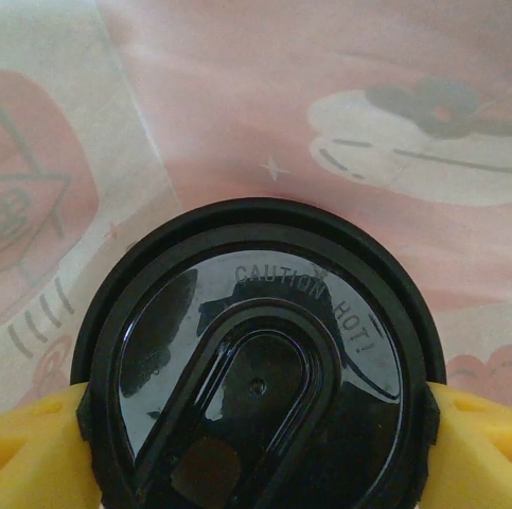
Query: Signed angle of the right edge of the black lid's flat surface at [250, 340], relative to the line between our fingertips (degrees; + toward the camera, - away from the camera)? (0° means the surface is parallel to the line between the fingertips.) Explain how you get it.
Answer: Normal (right, down, forward): [0.04, -0.24, -0.97]
Line between the fingertips: [1.00, -0.02, -0.01]
Result: -3
